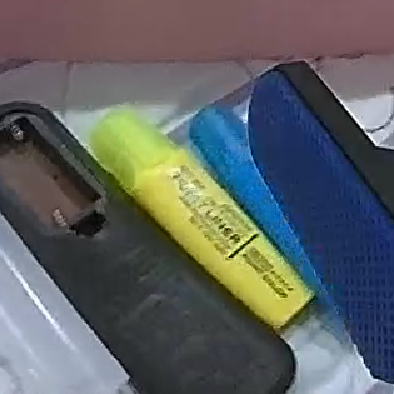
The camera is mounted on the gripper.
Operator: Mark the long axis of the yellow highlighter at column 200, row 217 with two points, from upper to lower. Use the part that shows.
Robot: column 103, row 118 and column 298, row 314
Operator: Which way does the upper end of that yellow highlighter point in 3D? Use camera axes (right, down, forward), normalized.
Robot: (-0.69, -0.70, 0.20)
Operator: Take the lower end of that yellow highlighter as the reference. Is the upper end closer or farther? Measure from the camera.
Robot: Farther.
